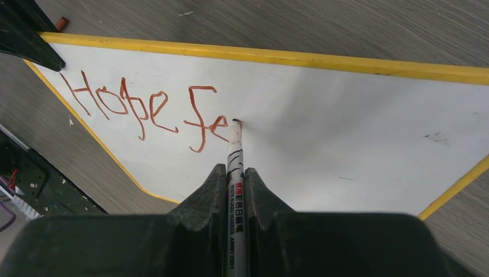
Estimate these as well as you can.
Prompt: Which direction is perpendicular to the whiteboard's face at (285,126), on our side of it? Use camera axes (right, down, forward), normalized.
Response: (-0.31, 0.75, -0.58)

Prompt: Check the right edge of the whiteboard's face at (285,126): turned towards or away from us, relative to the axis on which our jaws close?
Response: Towards.

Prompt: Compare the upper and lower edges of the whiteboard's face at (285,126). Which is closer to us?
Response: Upper.

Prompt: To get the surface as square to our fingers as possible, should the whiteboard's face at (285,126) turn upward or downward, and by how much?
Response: Turn it 3° up.

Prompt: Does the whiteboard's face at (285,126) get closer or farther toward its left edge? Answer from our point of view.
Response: Farther.

